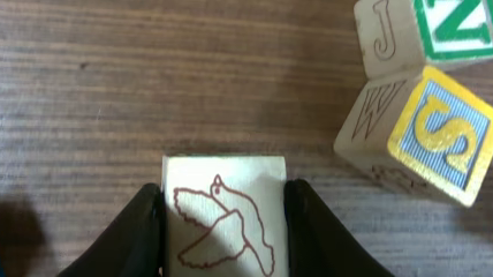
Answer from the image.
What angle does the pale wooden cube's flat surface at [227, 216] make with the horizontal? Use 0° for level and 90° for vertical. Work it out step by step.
Normal (right, down, forward): [0.16, -0.05, -0.99]
Up: [0.25, -0.03, -0.97]
Result: 5°

